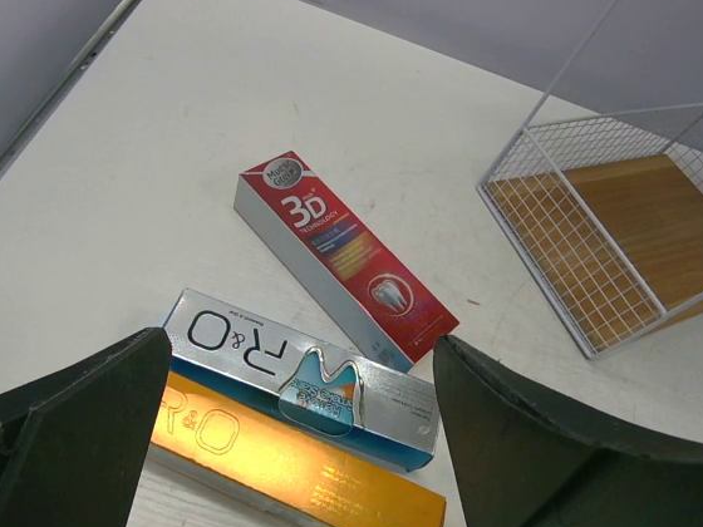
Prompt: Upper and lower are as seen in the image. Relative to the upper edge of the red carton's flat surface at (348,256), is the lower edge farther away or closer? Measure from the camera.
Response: closer

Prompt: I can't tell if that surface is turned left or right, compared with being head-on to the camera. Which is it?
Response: right

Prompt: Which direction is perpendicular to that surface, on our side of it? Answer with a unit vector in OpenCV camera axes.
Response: [0.29, -0.54, -0.79]

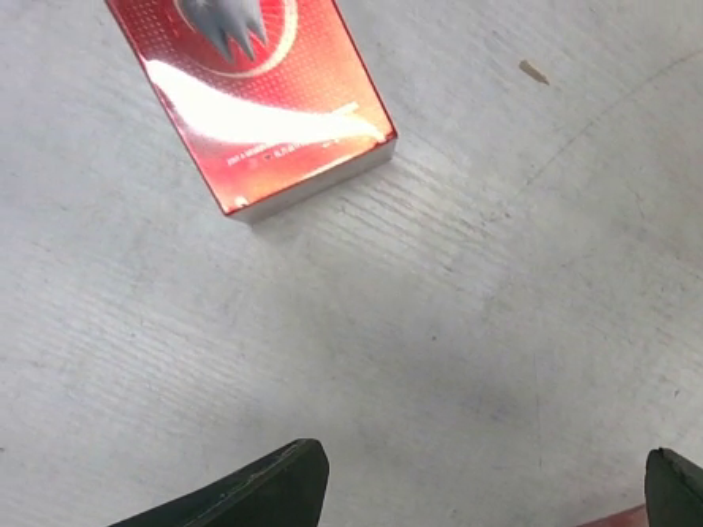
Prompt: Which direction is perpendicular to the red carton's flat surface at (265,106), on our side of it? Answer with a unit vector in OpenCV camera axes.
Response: [-0.02, 0.02, -1.00]

